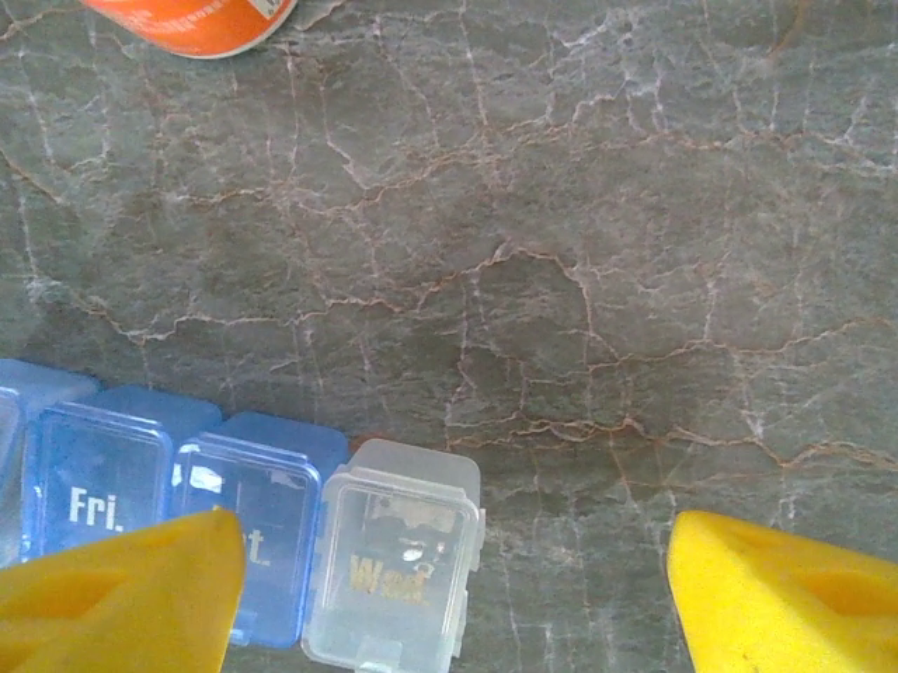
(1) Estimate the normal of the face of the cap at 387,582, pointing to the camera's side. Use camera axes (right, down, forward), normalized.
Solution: [-0.06, 0.14, -0.99]
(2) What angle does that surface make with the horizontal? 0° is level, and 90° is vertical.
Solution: 2°
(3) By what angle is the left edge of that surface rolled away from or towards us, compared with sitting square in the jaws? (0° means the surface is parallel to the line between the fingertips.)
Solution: away by 3°
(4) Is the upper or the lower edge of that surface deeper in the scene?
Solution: lower
